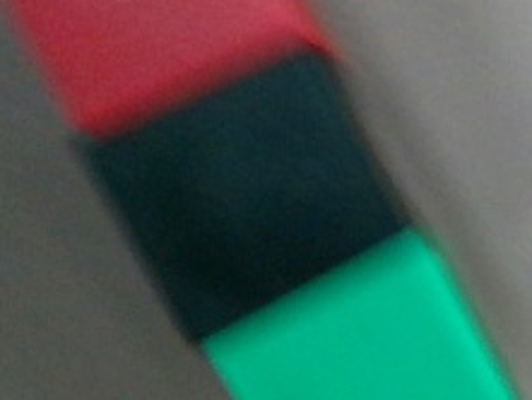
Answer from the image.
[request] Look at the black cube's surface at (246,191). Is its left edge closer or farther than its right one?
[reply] Farther.
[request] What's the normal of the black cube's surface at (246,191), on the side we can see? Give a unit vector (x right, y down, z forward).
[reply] (-0.21, 0.01, -0.98)
